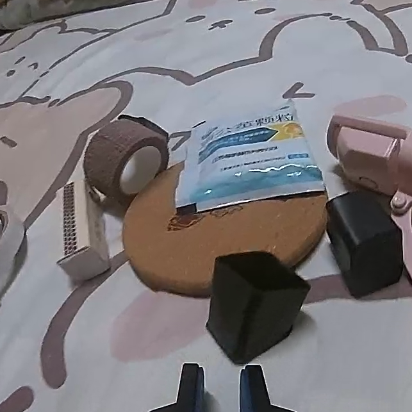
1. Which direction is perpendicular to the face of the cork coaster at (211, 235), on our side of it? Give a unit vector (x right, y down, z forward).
(-0.25, -0.71, -0.65)
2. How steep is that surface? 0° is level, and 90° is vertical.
0°
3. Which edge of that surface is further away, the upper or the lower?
the upper edge
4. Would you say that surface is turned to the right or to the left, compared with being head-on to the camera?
to the left
